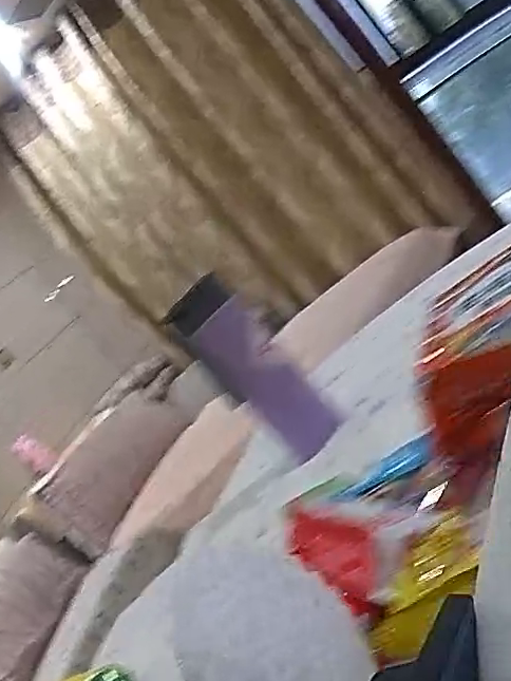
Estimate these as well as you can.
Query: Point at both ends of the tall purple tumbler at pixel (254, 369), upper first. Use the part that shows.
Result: (186, 292) and (325, 444)
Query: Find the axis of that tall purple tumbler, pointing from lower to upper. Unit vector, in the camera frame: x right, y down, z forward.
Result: (-0.68, -0.72, -0.08)
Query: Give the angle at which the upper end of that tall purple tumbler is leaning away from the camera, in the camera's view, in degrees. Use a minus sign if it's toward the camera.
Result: -6
